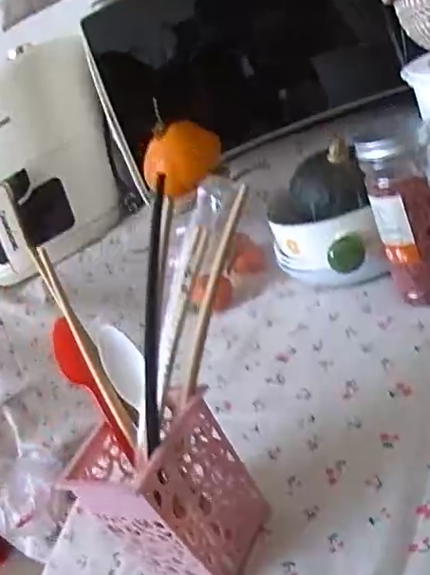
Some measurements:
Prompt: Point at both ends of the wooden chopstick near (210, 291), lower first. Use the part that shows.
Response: (186, 402) and (242, 183)

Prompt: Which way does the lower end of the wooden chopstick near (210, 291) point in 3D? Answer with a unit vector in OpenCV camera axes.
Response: [-0.22, 0.93, 0.28]

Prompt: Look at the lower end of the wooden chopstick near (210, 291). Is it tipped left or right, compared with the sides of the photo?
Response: Left

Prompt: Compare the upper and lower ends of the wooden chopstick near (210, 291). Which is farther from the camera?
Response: The lower end

